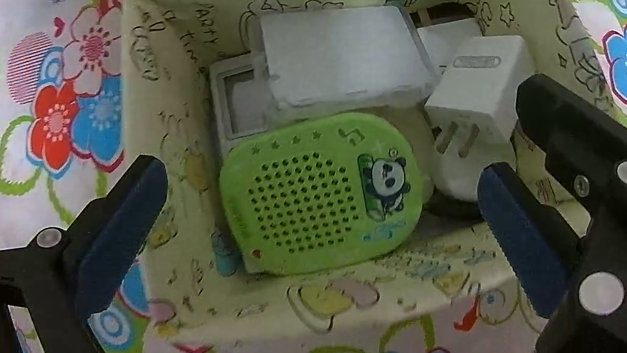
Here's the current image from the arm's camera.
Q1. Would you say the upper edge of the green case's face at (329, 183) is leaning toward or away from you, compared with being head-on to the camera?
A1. toward me

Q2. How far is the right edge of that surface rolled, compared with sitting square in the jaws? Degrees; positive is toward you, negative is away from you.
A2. 4

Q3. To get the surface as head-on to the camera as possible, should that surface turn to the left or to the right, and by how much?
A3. turn it 1° to the right

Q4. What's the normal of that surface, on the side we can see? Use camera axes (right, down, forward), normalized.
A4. x=-0.07, y=0.25, z=-0.97

